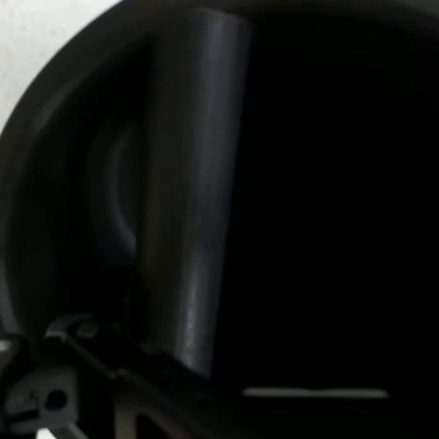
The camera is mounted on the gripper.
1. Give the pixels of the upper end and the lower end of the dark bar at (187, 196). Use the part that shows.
(208, 10) and (167, 371)
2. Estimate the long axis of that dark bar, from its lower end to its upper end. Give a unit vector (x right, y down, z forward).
x=0.13, y=-0.96, z=-0.26
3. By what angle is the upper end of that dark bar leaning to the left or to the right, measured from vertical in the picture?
7 deg right
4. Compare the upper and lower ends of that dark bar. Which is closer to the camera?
upper
